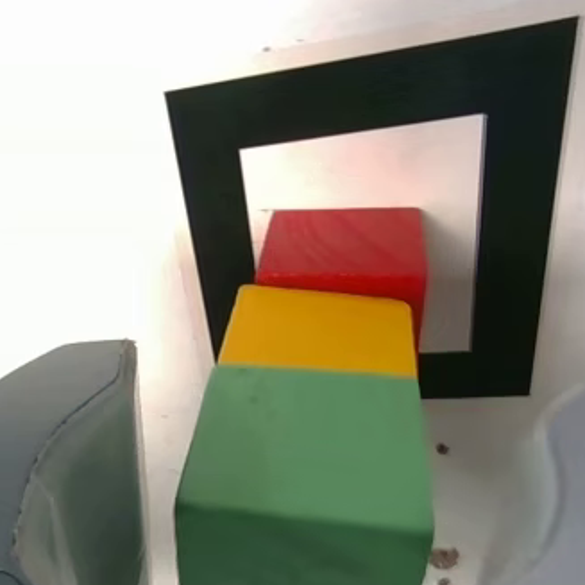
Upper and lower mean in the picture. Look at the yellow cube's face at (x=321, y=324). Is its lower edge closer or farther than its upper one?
closer
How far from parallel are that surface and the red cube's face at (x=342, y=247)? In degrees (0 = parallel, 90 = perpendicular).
5 degrees
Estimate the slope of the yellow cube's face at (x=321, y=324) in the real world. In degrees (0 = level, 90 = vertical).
87 degrees
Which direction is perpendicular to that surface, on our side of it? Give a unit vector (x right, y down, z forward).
[0.03, -0.90, -0.43]
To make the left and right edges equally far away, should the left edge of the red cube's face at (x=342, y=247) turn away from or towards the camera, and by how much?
turn it 3 degrees away from the camera
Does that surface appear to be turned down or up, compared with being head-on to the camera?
up
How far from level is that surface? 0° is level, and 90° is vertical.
88 degrees
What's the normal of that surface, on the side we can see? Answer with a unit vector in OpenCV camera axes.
[-0.01, -0.86, -0.51]
